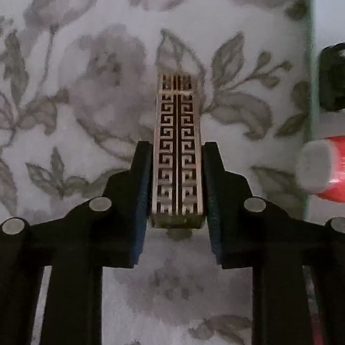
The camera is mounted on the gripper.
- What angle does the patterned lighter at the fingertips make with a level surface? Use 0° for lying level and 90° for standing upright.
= 32°.
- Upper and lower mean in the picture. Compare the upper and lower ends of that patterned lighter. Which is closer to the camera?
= Lower.
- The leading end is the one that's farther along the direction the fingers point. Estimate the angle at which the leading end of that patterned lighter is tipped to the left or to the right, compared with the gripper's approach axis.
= 0°.
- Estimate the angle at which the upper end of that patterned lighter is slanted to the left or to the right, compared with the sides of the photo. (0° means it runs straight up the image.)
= 0°.
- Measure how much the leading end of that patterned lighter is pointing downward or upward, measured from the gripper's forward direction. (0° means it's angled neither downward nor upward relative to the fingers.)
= Up by 21°.
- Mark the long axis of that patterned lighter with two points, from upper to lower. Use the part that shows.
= 177,71 and 178,229
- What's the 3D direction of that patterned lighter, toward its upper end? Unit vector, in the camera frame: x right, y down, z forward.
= [0.01, -0.82, 0.57]
